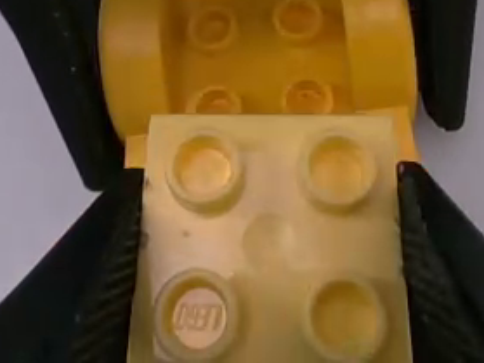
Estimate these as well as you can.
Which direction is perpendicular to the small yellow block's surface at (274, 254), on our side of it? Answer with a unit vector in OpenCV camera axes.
[-0.03, -0.14, -0.99]
